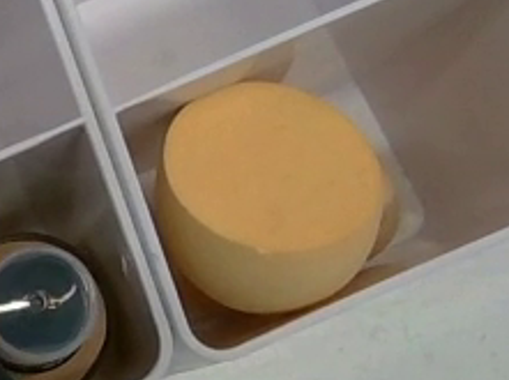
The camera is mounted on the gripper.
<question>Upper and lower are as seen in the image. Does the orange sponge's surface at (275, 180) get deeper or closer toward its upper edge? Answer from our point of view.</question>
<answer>deeper</answer>
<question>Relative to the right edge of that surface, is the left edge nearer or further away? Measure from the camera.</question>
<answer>nearer</answer>
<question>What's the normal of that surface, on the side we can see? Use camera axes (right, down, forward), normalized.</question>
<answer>[0.33, -0.37, -0.87]</answer>
